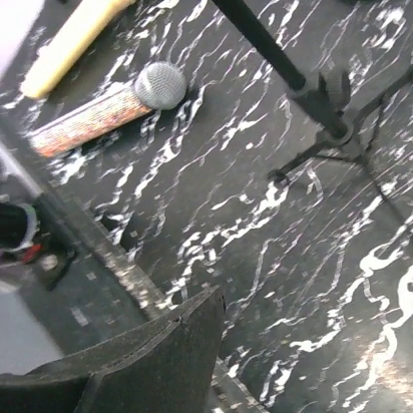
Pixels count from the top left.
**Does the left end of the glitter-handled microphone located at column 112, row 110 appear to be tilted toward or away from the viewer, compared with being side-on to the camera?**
away

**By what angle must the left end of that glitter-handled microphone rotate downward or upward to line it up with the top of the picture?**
turn it up by 26 degrees

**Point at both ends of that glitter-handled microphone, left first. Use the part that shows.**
column 33, row 149 and column 183, row 75

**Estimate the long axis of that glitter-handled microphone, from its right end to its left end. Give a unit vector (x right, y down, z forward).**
[-0.77, 0.27, 0.57]

